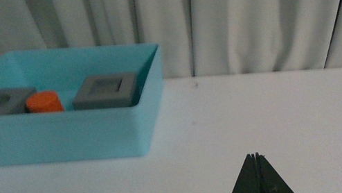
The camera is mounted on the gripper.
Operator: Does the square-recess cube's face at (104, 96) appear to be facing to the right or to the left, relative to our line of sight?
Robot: to the left
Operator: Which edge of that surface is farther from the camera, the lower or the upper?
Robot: the upper edge
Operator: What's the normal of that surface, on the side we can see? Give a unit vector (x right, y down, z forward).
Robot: x=-0.10, y=-0.83, z=-0.55
